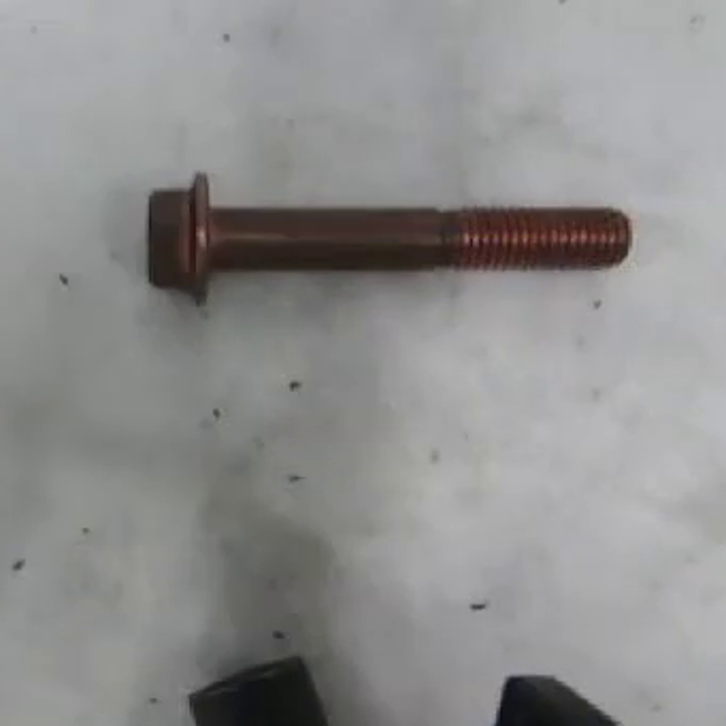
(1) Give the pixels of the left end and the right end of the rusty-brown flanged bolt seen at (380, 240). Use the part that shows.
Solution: (149, 241) and (631, 238)
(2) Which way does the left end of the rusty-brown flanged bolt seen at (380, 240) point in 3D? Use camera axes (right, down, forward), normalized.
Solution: (-0.99, -0.01, -0.14)
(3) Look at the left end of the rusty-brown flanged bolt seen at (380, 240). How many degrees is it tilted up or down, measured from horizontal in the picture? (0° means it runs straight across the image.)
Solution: 0°
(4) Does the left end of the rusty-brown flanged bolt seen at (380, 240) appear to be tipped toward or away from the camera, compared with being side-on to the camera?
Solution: toward
